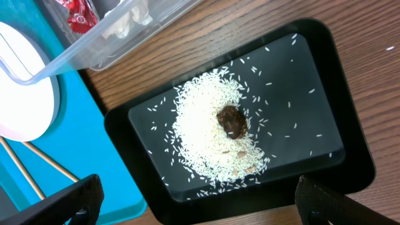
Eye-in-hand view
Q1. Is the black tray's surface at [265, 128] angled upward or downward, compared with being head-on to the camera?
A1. Down.

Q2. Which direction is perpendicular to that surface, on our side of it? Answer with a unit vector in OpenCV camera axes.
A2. (-0.23, 0.28, -0.93)

